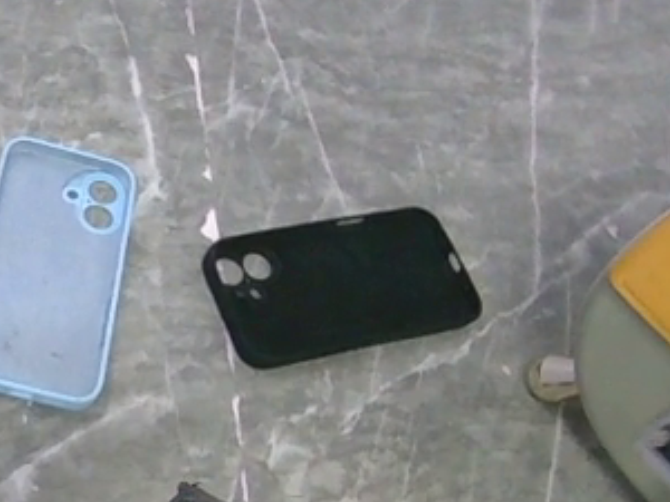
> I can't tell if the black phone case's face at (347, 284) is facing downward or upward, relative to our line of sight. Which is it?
up
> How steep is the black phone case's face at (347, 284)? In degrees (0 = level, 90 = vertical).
1 degree
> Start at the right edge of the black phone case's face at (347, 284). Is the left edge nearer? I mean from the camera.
yes
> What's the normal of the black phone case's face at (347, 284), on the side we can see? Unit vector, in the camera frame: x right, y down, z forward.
[0.46, -0.52, -0.72]
